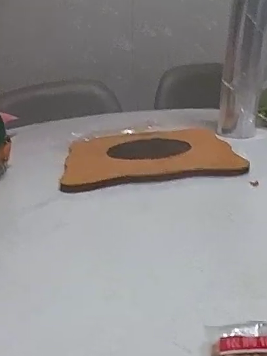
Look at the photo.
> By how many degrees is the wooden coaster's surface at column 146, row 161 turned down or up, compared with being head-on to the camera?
up by 72 deg
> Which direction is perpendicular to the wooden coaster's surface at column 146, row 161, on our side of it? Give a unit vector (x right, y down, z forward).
[-0.06, -0.94, -0.34]
